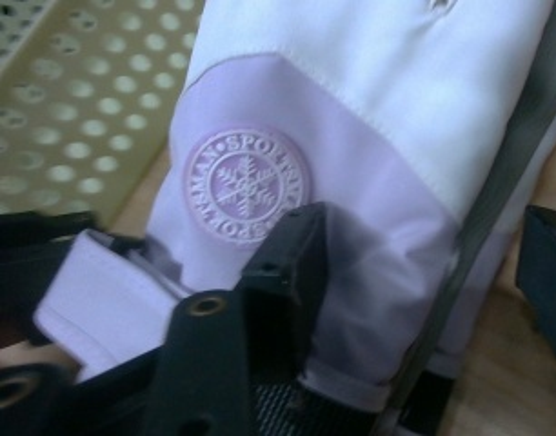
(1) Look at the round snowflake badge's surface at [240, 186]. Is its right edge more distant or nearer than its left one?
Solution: Nearer
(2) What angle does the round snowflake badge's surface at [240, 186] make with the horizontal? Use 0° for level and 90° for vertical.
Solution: 37°
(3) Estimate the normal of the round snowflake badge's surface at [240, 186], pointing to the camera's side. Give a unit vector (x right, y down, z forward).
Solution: x=-0.32, y=0.09, z=-0.94
